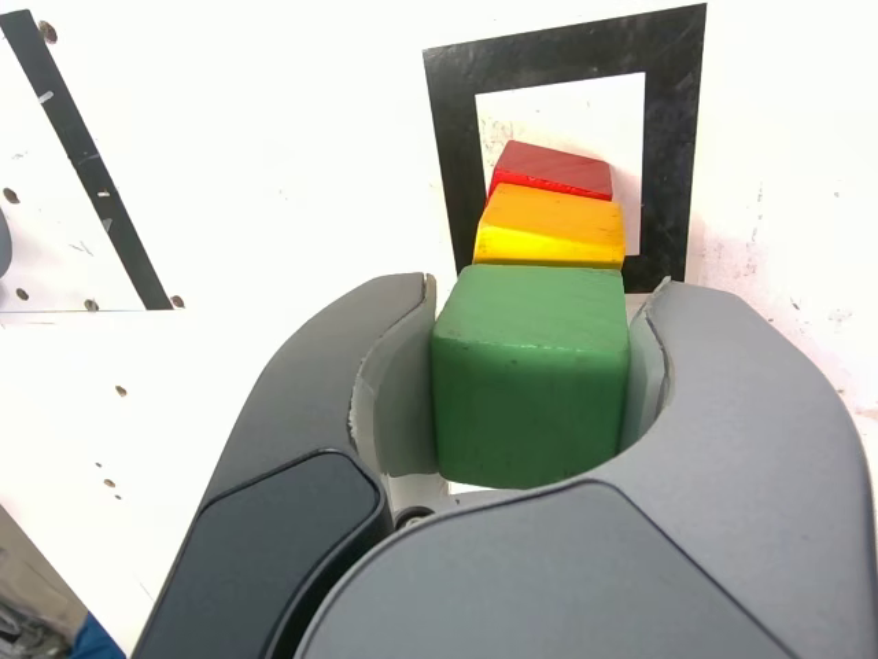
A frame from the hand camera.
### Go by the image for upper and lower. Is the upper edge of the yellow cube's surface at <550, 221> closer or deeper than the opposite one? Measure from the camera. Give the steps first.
Normal (right, down, forward): x=0.04, y=-0.80, z=-0.60
Result: Deeper.

